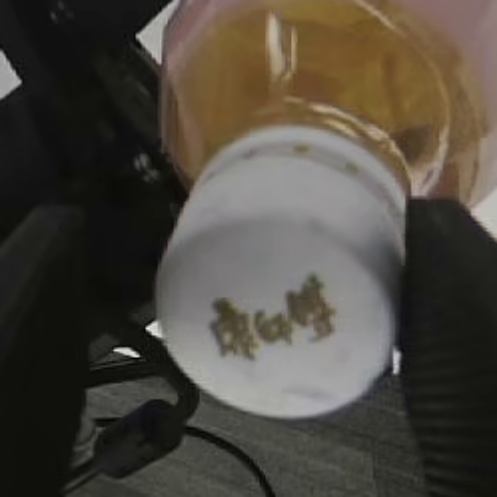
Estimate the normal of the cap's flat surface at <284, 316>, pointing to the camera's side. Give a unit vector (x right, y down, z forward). [-0.25, 0.34, -0.91]
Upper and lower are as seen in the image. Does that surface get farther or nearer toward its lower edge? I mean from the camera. Farther.
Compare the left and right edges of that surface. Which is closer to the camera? Right.
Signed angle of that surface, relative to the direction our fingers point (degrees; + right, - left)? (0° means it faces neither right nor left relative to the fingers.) -16
